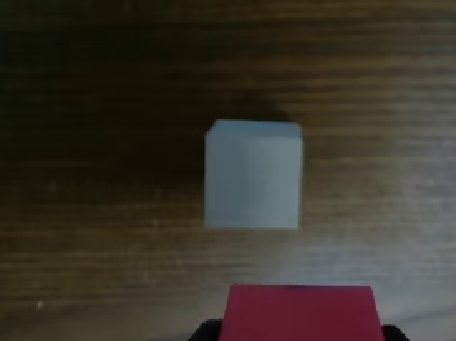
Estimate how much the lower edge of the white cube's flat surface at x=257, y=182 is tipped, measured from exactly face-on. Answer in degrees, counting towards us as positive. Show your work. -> Normal (right, down, forward): x=-0.09, y=0.09, z=-0.99
Result: -7
